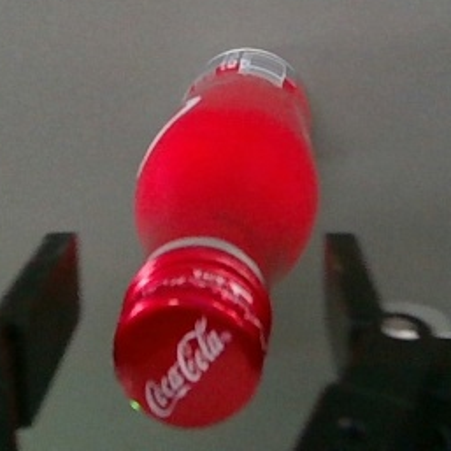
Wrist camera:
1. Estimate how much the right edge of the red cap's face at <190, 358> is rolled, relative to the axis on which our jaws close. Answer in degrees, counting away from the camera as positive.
1
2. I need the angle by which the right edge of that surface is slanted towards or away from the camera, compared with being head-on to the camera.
Towards the camera by 3 degrees.
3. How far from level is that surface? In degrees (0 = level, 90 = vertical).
4 degrees.
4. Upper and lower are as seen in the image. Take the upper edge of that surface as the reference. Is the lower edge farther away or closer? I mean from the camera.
Farther away.
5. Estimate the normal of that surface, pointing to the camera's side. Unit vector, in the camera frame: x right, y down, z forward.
(0.01, 0.35, -0.94)
